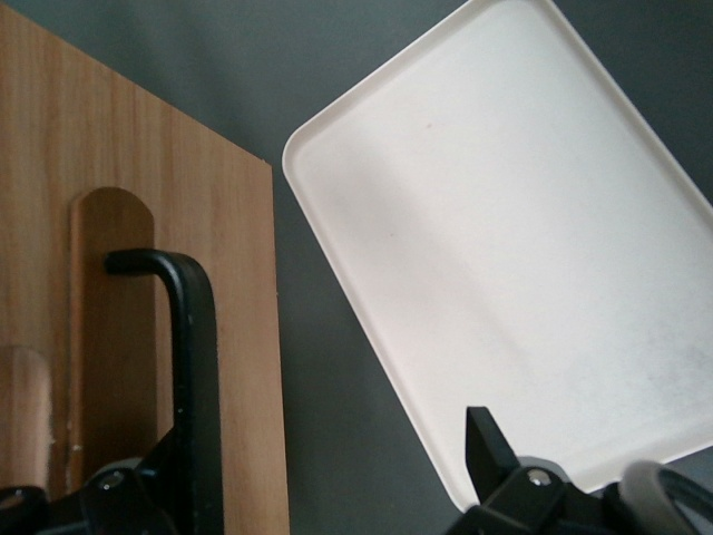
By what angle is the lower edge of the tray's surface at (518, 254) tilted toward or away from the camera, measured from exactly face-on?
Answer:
5 degrees toward
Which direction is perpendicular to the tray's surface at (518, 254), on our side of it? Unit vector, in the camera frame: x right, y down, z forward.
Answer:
[-0.34, -0.05, -0.94]
